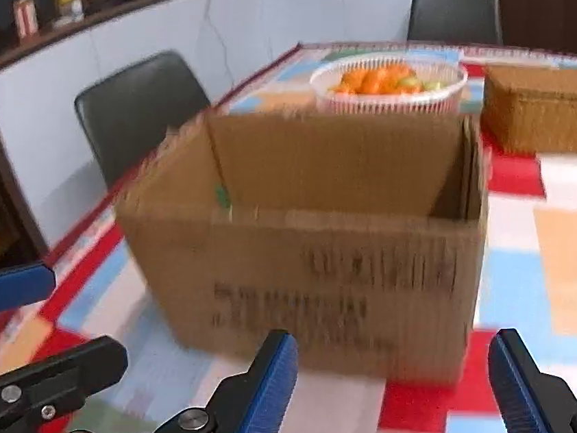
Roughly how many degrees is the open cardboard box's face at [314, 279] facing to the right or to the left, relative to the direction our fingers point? To the left by 9 degrees
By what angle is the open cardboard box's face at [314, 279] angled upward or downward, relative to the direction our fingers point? Downward by 23 degrees
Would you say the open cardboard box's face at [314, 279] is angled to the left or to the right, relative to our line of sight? To the left
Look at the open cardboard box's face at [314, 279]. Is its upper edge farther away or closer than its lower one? Closer
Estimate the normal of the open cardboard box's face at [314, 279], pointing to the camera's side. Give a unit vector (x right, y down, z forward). [-0.32, 0.60, -0.73]
